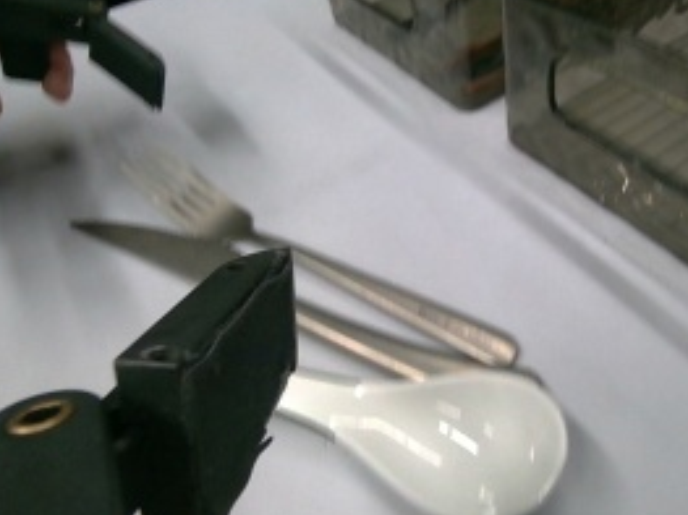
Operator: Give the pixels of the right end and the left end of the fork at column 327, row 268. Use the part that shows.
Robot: column 515, row 359 and column 117, row 166
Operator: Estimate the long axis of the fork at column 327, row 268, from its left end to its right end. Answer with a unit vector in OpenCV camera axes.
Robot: x=0.73, y=0.35, z=-0.59
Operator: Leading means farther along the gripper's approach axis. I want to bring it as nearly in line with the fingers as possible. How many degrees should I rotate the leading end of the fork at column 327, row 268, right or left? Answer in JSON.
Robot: {"turn": "right", "degrees": 57}
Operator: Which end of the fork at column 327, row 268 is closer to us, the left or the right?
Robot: right
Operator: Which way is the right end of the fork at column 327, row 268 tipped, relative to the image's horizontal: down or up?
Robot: down
